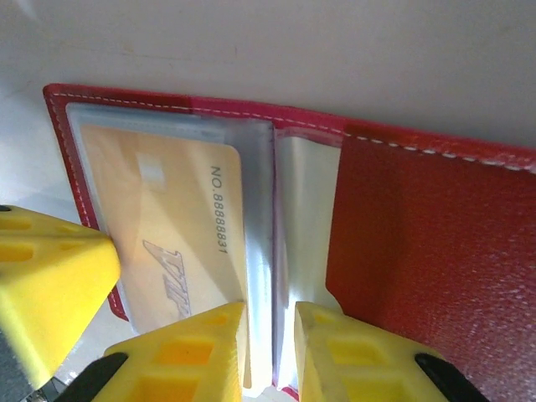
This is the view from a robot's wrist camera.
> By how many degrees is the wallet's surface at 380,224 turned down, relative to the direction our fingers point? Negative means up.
-2
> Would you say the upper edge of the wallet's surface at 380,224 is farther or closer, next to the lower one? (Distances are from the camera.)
Closer
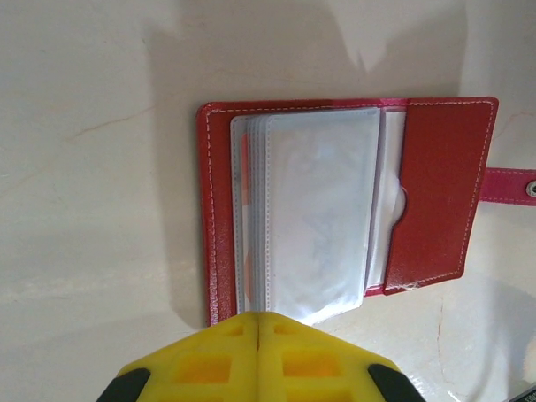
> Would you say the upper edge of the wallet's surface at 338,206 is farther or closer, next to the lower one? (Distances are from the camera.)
Closer
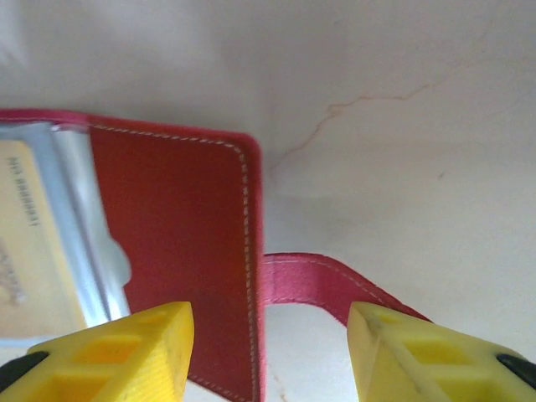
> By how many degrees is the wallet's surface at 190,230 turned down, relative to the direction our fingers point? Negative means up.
-5
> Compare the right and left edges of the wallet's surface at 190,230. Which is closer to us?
The right edge
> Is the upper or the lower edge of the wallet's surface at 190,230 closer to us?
The upper edge
